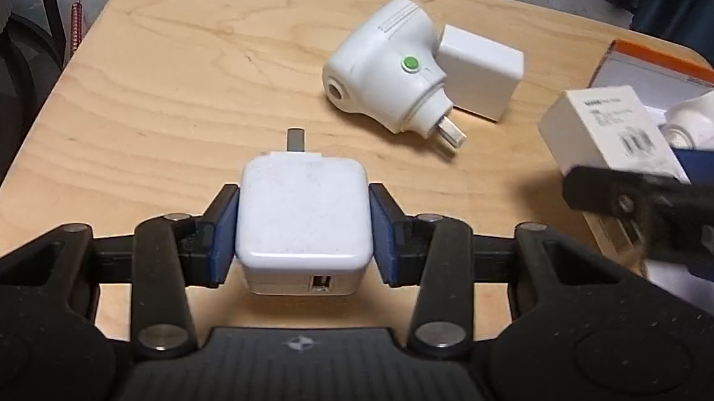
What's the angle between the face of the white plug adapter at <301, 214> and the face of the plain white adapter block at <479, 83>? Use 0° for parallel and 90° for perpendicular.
90°
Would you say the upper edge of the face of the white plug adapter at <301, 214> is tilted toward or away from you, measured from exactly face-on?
away
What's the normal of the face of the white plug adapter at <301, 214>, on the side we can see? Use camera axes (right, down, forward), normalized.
(0.08, -0.60, -0.79)
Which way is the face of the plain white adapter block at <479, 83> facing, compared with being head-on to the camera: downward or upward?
down
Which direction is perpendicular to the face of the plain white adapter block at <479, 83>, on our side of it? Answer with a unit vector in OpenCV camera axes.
(-0.26, 0.75, -0.60)
